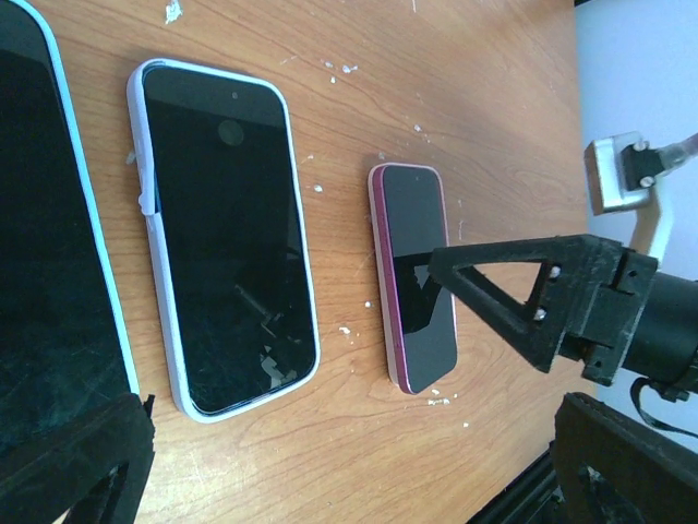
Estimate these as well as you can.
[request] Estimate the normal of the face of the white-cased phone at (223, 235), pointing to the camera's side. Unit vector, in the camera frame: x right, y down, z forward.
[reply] [0.72, -0.05, -0.69]
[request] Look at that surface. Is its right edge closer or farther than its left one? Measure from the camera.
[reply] farther
